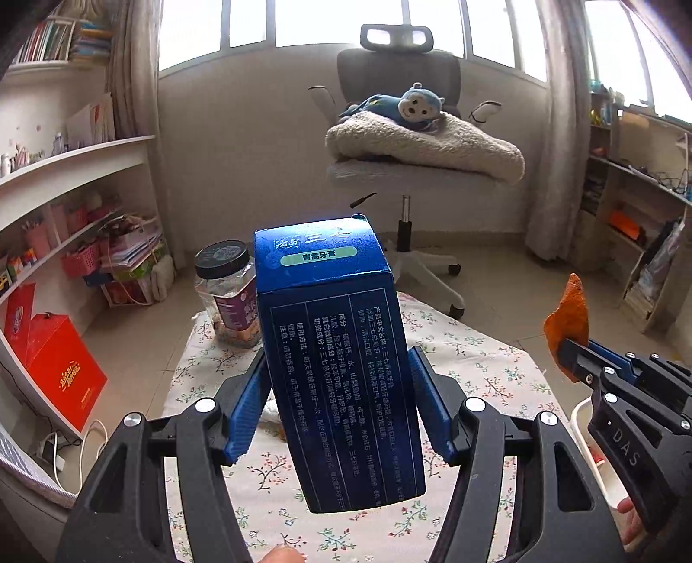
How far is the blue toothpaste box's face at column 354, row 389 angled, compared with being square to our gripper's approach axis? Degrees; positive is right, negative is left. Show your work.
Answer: Normal (right, down, forward): (0.11, -0.16, -0.98)
Fingers: (-0.03, -0.25, 0.97)
Result: 5
